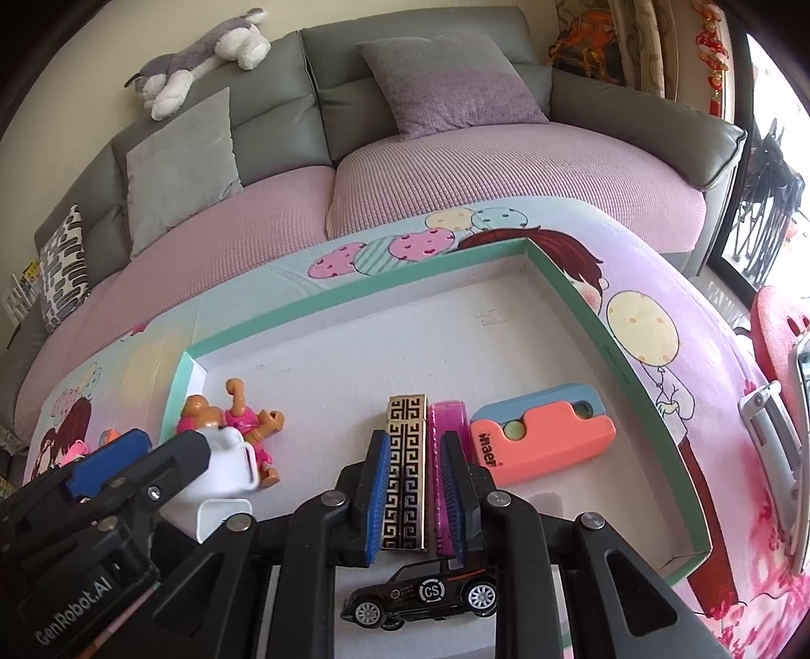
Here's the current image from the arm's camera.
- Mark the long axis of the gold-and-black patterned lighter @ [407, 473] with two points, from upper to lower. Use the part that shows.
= [409, 394] and [405, 551]
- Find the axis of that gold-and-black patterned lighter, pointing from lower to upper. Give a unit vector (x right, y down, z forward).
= x=0.04, y=-0.76, z=0.65
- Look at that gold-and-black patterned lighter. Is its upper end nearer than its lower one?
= Nope.
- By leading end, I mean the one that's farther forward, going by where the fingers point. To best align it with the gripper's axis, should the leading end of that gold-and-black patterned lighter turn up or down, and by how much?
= Turn it down by 40°.
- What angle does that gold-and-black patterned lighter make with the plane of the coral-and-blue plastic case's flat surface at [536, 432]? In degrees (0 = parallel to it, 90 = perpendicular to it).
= 2°.
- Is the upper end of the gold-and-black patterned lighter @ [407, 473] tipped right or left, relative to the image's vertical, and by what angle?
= Right by 2°.
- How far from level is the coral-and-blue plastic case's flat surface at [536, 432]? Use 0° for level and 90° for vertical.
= 1°.
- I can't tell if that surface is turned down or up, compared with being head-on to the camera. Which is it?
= Up.
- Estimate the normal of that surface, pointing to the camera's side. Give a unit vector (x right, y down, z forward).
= x=-0.18, y=-0.67, z=-0.72
